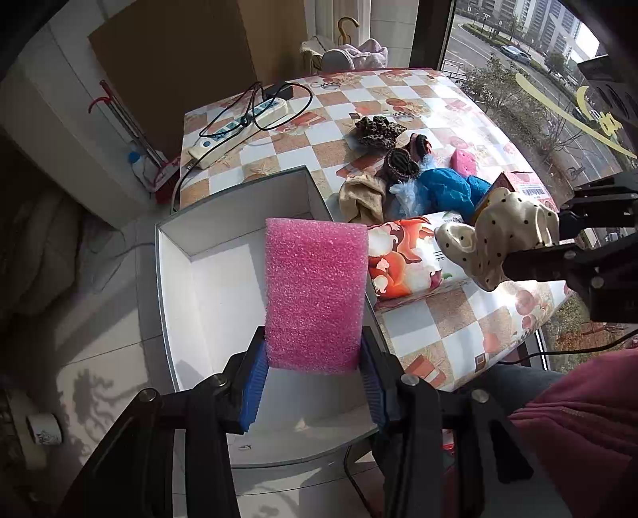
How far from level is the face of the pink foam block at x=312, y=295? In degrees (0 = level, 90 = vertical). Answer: 26 degrees
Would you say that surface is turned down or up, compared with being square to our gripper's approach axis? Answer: Up
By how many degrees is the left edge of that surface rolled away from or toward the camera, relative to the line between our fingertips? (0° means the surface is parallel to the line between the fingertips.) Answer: 1 degree away
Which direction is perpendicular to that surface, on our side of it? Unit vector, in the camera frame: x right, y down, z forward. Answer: x=0.01, y=0.06, z=-1.00
